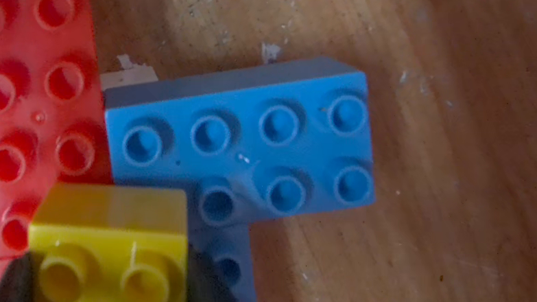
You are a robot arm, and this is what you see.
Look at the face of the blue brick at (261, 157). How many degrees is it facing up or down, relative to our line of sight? down by 23 degrees
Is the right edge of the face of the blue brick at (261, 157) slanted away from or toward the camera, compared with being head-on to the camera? away from the camera
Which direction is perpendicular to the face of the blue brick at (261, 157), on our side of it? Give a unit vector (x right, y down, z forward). (0.34, 0.35, -0.87)
